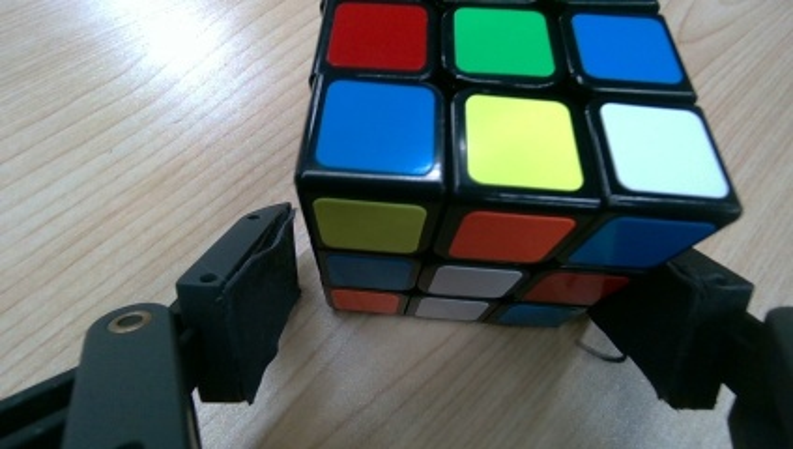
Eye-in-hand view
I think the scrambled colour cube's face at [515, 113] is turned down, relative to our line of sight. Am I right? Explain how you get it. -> Normal (right, down, forward): (0.04, -0.41, -0.91)
Result: no
